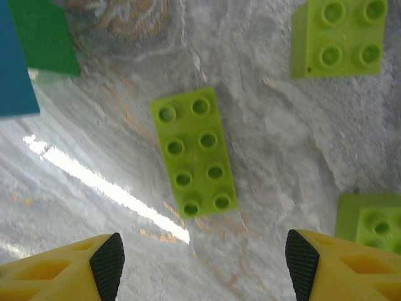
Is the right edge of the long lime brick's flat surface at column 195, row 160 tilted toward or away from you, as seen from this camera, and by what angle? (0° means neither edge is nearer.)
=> toward me by 2°
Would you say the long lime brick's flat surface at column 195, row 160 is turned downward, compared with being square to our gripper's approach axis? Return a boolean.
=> false
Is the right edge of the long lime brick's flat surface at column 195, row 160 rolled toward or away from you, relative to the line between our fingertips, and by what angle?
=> 0°
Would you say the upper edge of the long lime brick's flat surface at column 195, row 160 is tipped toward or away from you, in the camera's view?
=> toward me
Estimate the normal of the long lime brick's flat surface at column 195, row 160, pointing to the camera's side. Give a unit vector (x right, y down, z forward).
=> (-0.01, 0.19, -0.98)
